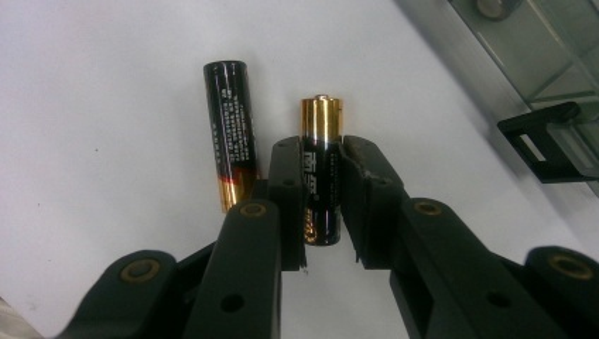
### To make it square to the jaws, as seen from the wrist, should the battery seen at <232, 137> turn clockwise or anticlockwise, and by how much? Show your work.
Ends: upper <224, 61>; lower <240, 209>
Axis, lower to upper (right, down, forward): [-0.08, -0.99, -0.15]
Fingers: [-0.01, -0.31, 0.95]
Result: turn it clockwise by 5°

